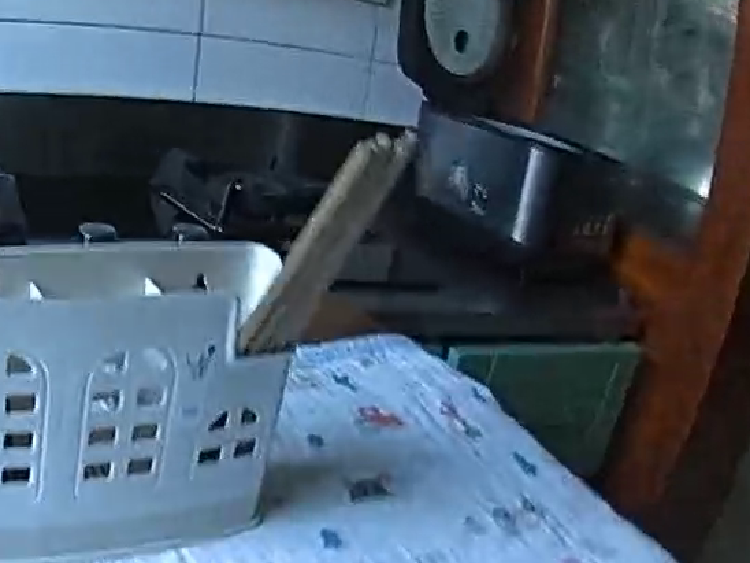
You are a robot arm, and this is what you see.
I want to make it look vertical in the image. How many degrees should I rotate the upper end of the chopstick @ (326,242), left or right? Turn it 32° left
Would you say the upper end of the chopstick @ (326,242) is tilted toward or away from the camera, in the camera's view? Toward
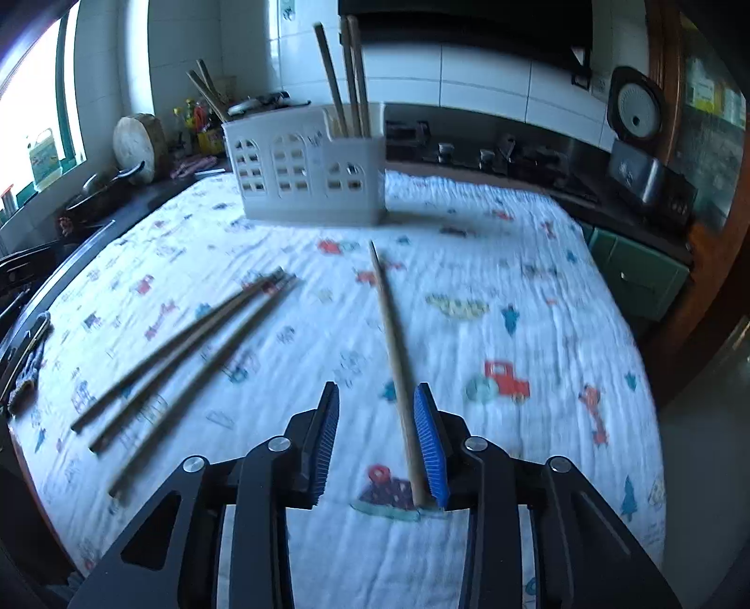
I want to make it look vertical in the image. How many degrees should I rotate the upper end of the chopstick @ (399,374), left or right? Turn it 10° right
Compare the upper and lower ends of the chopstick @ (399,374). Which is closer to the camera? Lower
